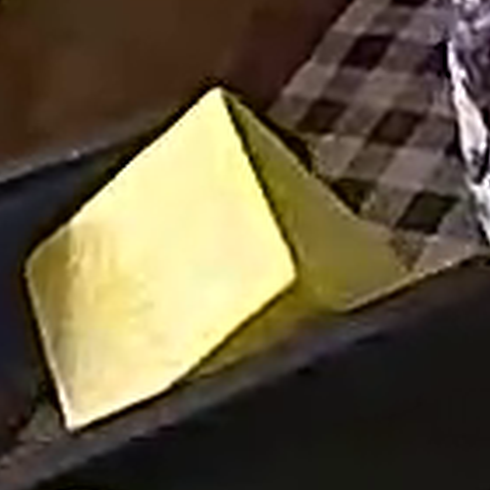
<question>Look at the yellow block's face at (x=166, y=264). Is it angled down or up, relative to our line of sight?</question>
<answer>Up</answer>
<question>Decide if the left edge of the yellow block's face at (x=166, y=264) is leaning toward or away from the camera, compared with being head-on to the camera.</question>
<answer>Away</answer>
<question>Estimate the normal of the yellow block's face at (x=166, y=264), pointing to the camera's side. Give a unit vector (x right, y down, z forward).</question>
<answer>[-0.63, -0.51, -0.58]</answer>
